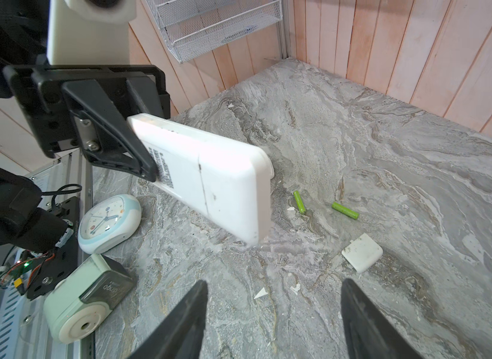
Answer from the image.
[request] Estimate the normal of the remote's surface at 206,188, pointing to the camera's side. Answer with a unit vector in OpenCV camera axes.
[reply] [-0.65, 0.42, -0.63]
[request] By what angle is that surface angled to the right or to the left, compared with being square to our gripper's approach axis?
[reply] 35 degrees left
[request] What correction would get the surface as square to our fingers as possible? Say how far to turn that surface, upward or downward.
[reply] turn it 3 degrees up
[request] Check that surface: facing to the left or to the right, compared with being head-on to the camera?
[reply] left
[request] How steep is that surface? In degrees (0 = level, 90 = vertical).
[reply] 68 degrees
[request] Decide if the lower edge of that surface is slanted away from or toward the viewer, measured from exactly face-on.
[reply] away
